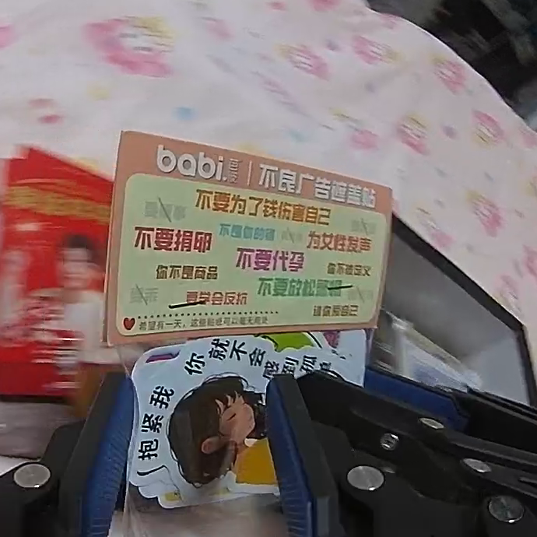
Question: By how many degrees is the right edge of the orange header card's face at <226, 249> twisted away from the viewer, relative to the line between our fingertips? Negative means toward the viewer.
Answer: 25

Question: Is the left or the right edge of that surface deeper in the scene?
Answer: Right.

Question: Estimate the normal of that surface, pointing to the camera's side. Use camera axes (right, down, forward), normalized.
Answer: (0.56, 0.15, -0.81)

